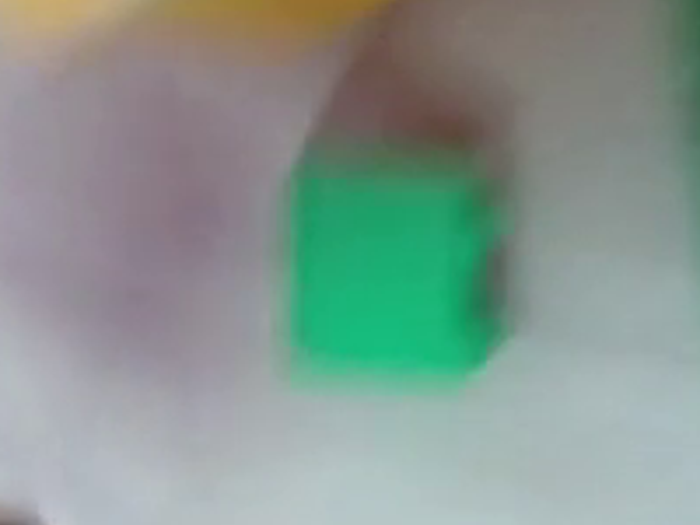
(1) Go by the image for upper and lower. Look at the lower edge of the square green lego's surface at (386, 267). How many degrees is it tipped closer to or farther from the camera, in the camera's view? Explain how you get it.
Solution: Normal (right, down, forward): x=0.09, y=0.06, z=-0.99
Result: farther by 3 deg
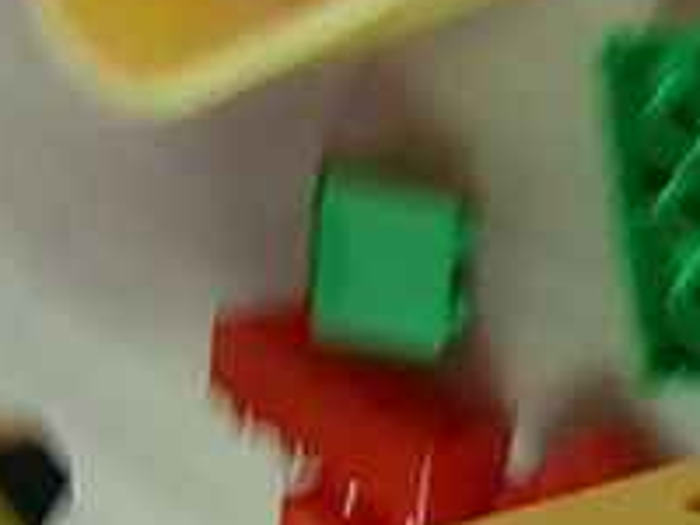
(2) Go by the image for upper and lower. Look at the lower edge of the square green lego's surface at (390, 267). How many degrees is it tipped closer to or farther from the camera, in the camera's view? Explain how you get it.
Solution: Normal (right, down, forward): x=0.06, y=0.28, z=-0.96
Result: farther by 16 deg
